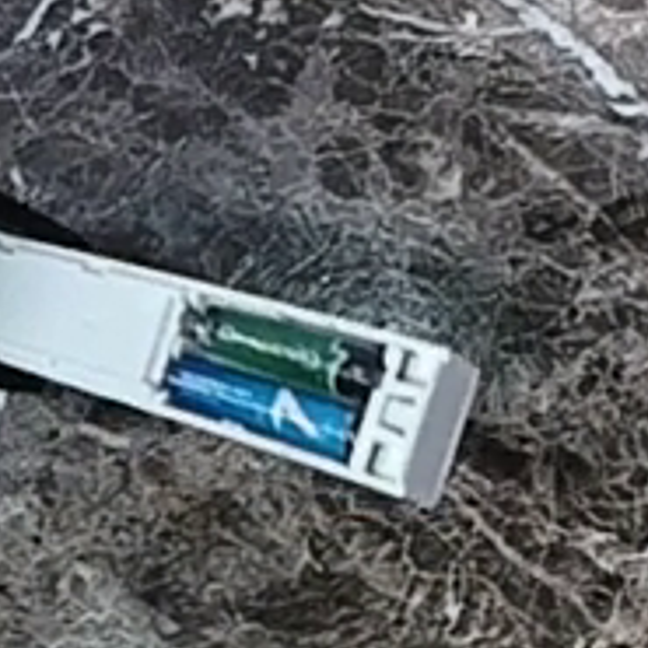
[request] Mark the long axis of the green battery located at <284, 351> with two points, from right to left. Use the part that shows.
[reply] <382, 379> and <185, 325>
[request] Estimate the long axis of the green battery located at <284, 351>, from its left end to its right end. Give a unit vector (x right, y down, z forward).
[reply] x=0.87, y=0.22, z=-0.44
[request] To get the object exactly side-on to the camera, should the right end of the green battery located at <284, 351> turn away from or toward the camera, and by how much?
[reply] Turn it away from the camera by 28°
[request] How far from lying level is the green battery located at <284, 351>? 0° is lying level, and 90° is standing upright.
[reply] 3°
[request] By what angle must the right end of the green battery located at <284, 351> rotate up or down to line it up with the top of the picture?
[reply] Turn it up by 15°
